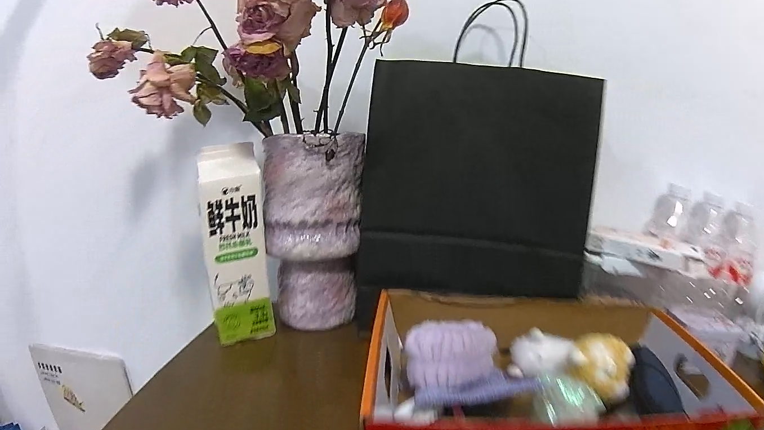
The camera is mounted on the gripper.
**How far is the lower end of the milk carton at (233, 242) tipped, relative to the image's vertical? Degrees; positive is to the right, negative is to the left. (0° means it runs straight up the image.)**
6

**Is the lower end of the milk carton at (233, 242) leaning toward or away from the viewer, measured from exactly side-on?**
away from the viewer

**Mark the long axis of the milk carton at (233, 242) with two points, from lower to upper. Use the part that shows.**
(248, 340) and (226, 144)

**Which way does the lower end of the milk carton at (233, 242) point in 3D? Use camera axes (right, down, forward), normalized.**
x=0.02, y=0.99, z=0.15

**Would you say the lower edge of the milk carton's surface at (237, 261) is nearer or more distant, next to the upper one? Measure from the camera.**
more distant

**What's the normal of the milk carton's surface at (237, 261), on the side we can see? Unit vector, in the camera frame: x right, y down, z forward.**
x=0.44, y=0.14, z=-0.89

